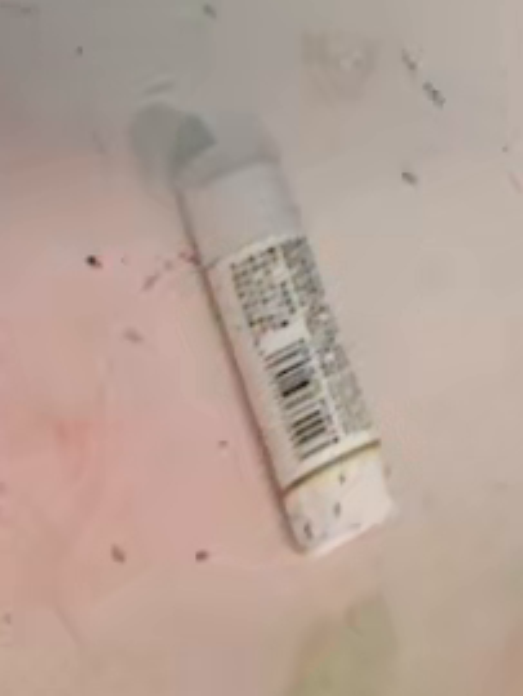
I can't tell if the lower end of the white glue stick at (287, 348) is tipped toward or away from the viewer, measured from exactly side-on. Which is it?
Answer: toward the viewer
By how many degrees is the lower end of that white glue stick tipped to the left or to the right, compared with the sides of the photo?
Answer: 19 degrees to the right
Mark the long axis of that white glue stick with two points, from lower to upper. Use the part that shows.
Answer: (352, 539) and (225, 164)
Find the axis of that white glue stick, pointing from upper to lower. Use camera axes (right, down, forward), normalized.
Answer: x=0.37, y=0.91, z=-0.16
